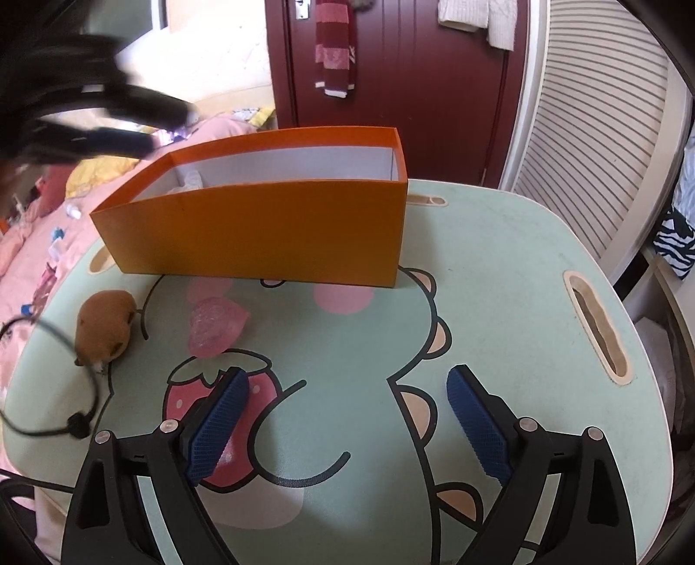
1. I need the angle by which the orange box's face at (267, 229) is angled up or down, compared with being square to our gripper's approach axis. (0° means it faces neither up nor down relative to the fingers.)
Down by 34 degrees
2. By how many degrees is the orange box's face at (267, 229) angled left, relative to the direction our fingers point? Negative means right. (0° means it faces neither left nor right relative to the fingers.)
7
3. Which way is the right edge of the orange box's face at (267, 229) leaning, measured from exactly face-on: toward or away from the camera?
Toward the camera
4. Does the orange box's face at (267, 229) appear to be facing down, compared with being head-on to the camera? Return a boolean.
True
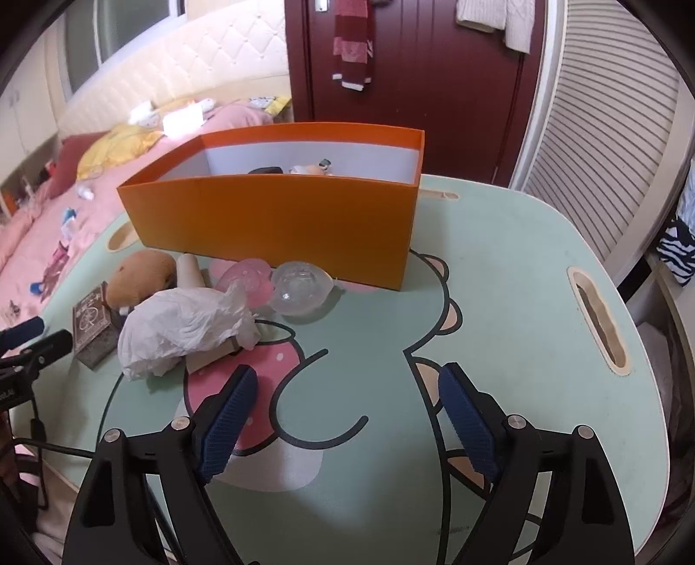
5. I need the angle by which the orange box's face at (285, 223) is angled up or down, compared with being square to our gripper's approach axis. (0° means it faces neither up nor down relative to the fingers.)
Down by 35 degrees
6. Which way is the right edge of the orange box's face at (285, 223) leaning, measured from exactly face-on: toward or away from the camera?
Toward the camera
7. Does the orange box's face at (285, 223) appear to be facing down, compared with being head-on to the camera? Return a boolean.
True
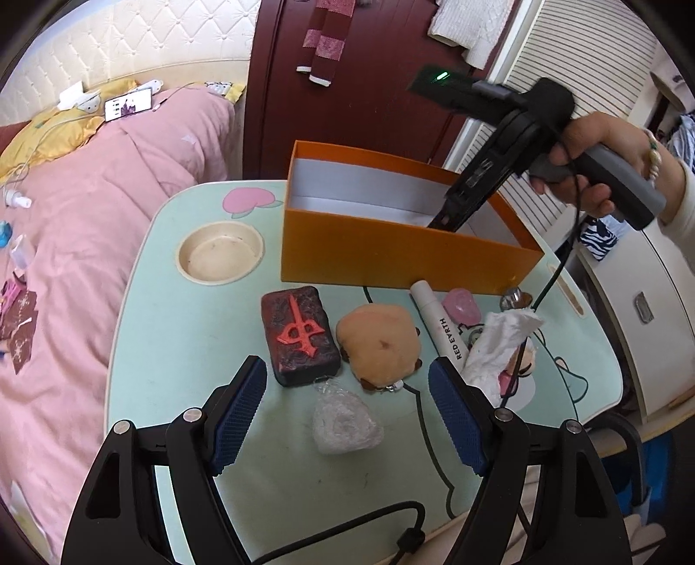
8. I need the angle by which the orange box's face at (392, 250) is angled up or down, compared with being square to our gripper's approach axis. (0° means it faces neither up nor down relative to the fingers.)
Down by 37 degrees
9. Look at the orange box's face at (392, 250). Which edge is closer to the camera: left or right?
The left edge
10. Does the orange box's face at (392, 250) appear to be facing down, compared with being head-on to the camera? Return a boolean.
True
